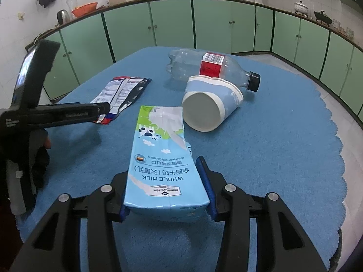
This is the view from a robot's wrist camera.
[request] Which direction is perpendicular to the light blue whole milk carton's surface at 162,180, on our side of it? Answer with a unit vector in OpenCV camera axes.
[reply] [0.12, -0.87, -0.48]
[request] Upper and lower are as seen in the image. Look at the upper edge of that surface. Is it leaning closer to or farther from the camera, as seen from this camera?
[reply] farther
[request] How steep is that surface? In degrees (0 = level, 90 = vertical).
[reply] 22°
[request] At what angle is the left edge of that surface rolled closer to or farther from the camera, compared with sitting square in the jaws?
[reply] 5° closer
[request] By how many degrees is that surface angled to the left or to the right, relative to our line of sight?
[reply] 5° right
